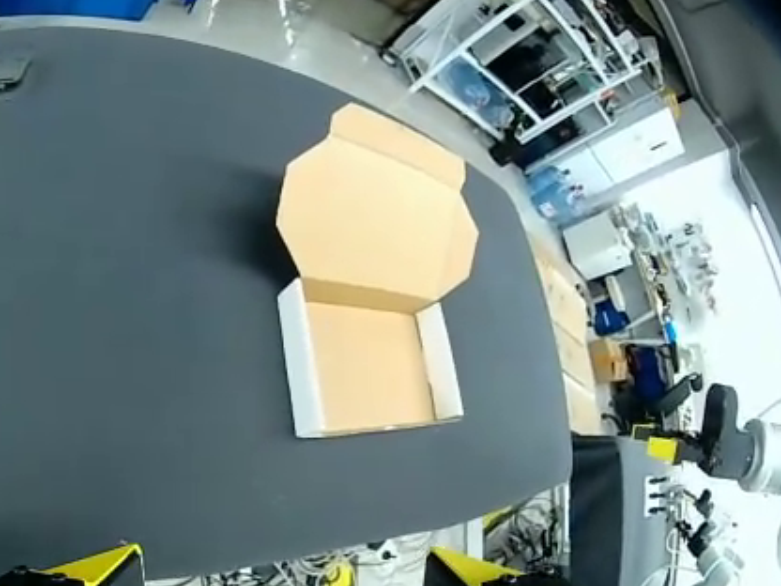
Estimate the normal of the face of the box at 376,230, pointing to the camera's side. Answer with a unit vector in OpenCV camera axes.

(0.65, 0.22, -0.72)

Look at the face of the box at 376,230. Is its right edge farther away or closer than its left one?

Farther away.

